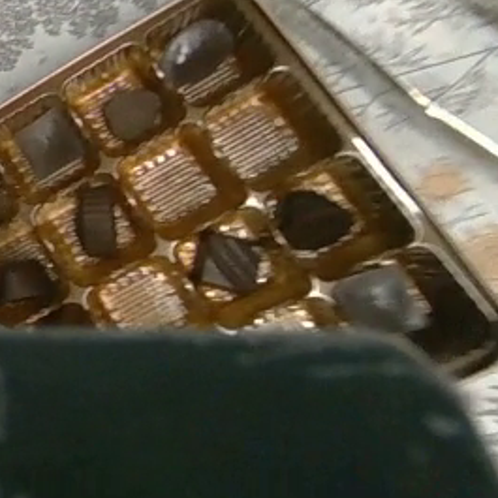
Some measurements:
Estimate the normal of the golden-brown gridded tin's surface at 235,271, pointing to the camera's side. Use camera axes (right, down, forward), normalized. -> x=0.13, y=0.02, z=-0.99
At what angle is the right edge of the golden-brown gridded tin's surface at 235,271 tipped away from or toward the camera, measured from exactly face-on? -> Away by 7 deg
